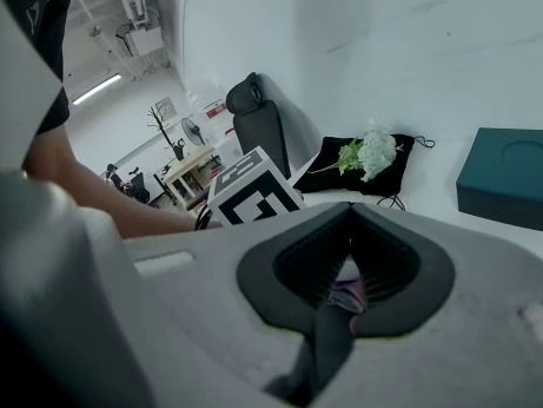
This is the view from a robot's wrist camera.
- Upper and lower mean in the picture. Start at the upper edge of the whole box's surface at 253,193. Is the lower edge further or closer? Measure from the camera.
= Further.
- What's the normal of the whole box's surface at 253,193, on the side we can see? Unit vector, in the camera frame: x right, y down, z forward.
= x=0.02, y=0.22, z=-0.97
